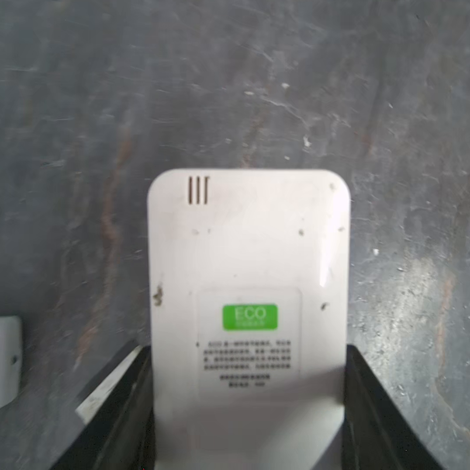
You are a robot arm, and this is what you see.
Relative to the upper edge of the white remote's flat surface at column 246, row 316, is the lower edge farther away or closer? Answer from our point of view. farther away
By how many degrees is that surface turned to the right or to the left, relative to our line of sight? 0 deg
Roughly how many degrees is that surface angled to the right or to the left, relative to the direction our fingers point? 0 deg
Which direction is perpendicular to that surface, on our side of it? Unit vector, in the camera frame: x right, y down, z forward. [-0.04, 0.19, -0.98]
